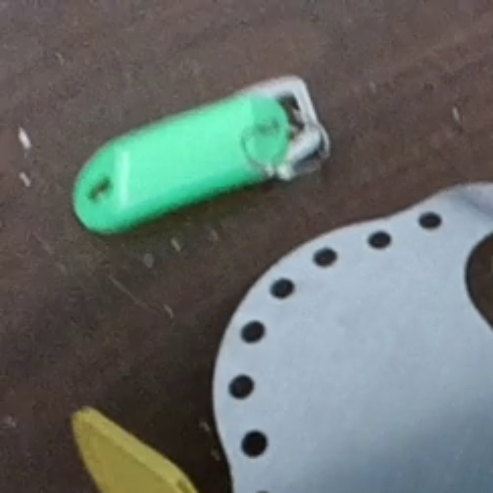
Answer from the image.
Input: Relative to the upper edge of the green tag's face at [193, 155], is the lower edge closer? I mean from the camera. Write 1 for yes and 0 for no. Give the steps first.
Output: Normal (right, down, forward): (-0.29, -0.45, -0.84)
Result: 1
